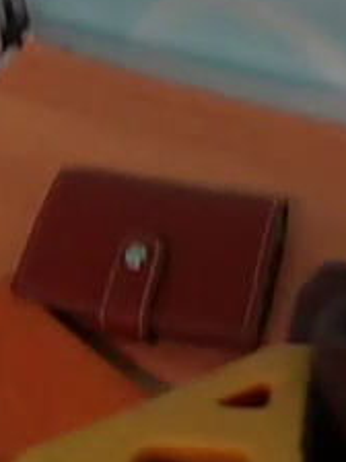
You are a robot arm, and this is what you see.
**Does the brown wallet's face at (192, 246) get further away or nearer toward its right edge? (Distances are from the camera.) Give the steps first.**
Normal (right, down, forward): (-0.18, -0.58, -0.80)
Result: nearer

